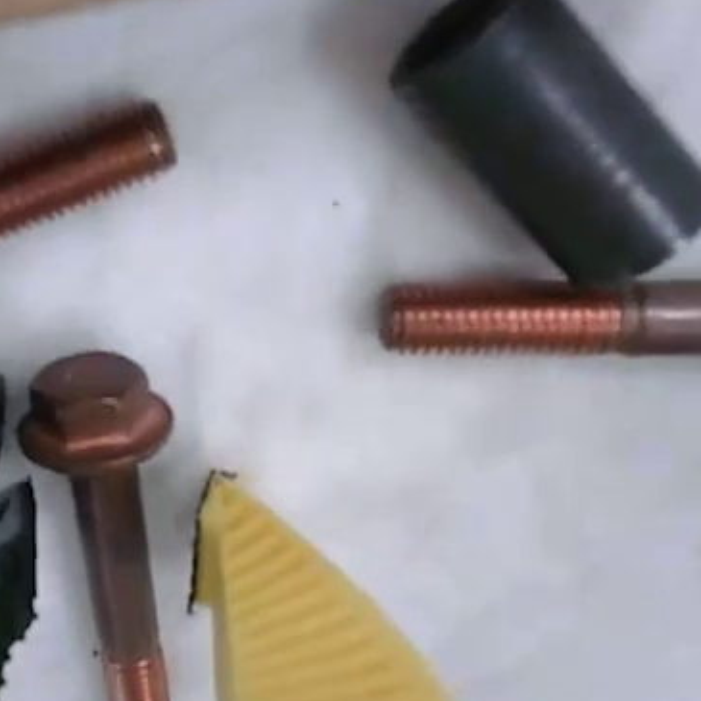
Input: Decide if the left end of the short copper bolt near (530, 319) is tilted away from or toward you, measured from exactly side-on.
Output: Toward me.
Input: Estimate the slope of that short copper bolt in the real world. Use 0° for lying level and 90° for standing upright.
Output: 3°.
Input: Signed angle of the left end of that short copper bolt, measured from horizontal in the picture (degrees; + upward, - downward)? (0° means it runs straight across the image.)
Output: 1
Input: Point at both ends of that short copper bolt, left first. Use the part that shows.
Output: (381, 316) and (700, 323)
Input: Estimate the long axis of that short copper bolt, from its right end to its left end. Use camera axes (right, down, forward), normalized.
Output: (-0.97, -0.03, -0.23)
